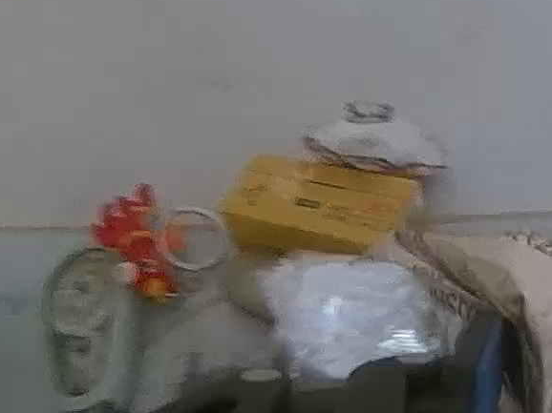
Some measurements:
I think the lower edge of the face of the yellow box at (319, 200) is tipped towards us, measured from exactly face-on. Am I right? Yep.
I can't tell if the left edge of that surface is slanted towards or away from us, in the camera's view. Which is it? Away from us.
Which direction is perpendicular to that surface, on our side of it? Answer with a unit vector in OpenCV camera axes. x=-0.32, y=-0.61, z=-0.72
